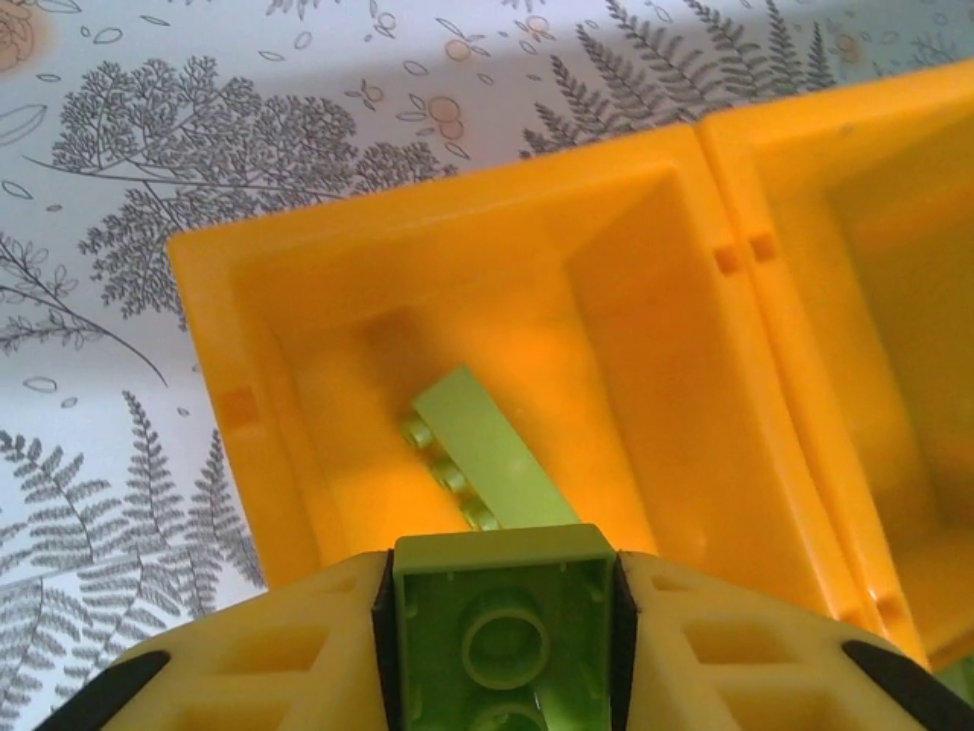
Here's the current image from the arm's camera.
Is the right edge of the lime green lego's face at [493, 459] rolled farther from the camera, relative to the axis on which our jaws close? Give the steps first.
Normal (right, down, forward): x=0.30, y=-0.16, z=-0.94
Line between the fingertips: x=1.00, y=-0.02, z=-0.02
Result: Yes
